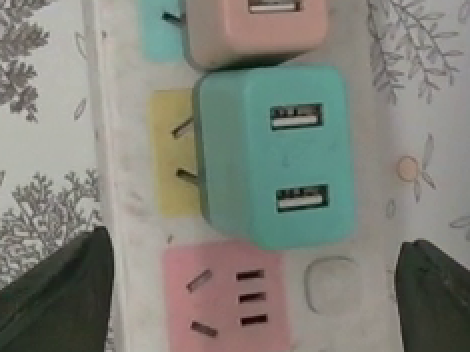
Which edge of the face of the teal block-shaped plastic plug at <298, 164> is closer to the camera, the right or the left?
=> Left
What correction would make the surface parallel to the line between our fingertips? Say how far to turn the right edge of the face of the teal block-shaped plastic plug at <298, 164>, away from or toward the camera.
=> Turn it 19 degrees toward the camera
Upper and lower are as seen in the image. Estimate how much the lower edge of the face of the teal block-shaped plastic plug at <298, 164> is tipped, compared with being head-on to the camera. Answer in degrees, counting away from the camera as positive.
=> 4
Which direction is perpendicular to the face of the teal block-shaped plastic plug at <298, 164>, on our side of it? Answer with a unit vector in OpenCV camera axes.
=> (0.29, 0.07, -0.95)
